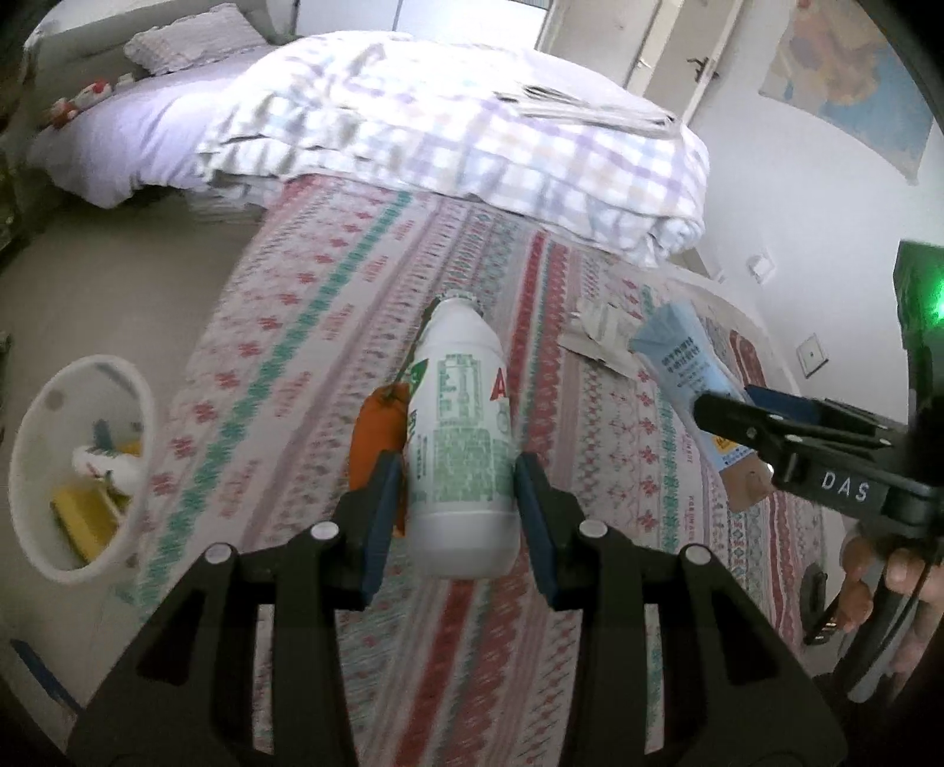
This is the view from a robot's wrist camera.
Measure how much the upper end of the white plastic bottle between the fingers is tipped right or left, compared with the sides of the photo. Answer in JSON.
{"direction": "left", "degrees": 3}
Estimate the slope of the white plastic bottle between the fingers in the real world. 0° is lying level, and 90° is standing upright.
5°
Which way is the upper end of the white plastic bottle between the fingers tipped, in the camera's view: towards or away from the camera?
away
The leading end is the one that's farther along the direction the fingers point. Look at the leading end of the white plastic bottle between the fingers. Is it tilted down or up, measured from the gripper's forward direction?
up
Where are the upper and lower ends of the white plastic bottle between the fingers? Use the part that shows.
x=455, y=291 and x=470, y=580
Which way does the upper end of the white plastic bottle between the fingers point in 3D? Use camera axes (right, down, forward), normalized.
(-0.06, -0.88, 0.48)
